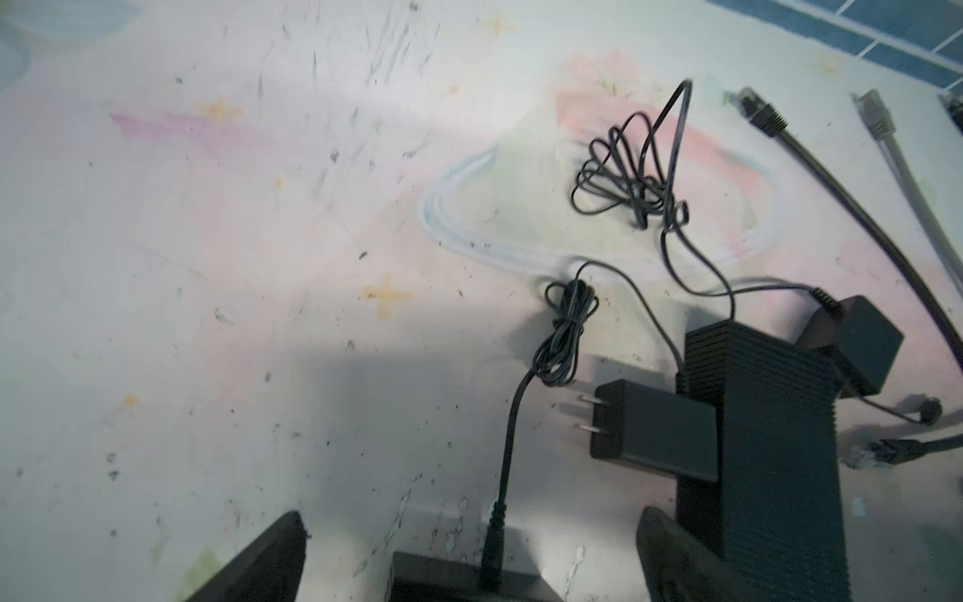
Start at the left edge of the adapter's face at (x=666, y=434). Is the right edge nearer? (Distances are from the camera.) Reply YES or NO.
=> NO
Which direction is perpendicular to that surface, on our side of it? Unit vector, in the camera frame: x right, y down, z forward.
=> x=0.21, y=-0.38, z=-0.90
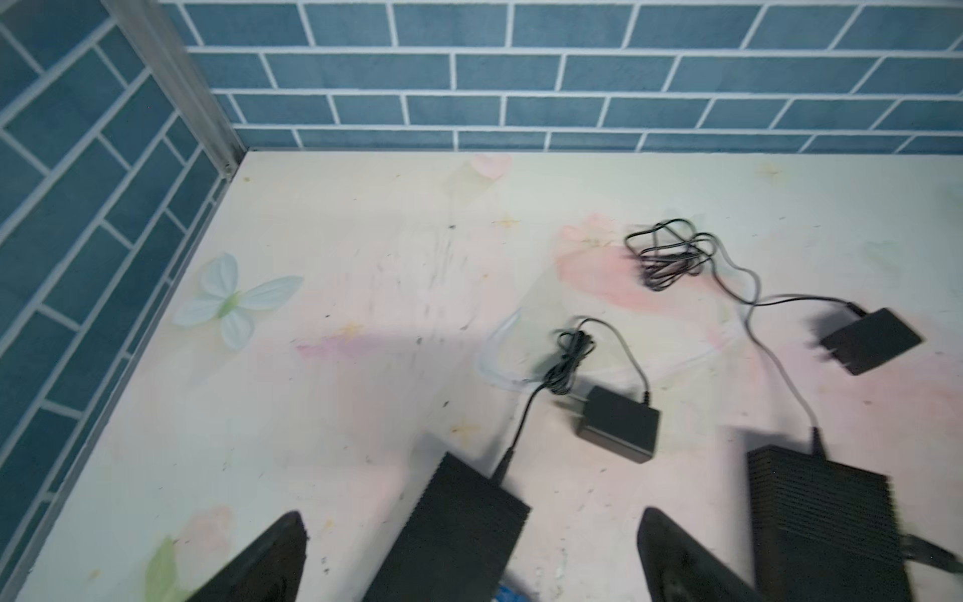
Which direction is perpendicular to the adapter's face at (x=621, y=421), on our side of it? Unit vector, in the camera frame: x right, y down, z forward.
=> x=0.02, y=-0.56, z=-0.83
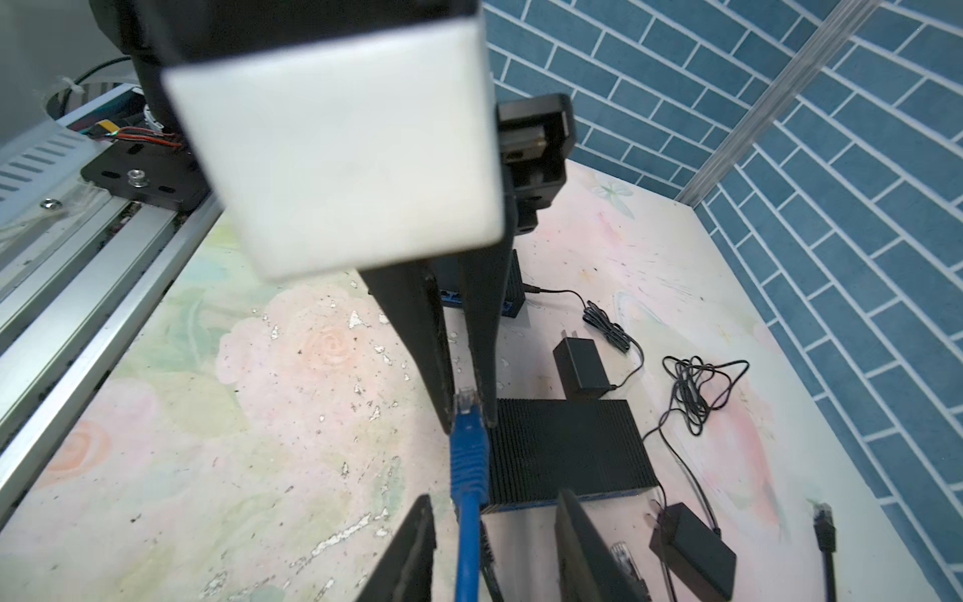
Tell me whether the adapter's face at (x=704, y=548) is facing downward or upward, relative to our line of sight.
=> Upward
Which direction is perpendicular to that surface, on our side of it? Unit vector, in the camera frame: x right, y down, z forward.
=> x=0.34, y=-0.61, z=-0.72
